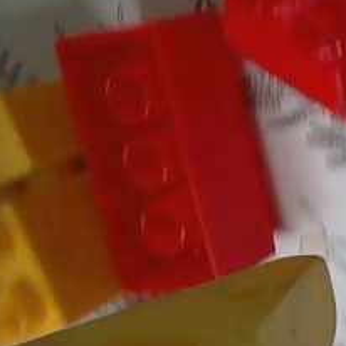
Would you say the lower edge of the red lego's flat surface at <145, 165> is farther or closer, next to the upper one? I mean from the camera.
Farther
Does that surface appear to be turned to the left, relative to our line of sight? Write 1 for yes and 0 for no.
1
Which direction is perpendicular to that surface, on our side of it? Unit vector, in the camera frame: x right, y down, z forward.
(-0.69, 0.31, -0.65)
